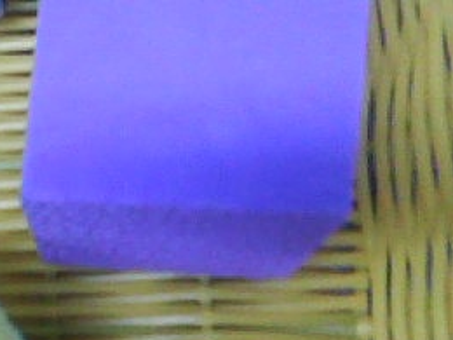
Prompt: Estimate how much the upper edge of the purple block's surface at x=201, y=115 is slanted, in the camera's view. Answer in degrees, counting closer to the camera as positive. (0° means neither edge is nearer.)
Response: -22

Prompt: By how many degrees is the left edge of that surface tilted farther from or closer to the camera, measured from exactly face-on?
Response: 7° closer.

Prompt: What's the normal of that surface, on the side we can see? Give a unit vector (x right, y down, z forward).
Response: x=0.14, y=-0.33, z=-0.94

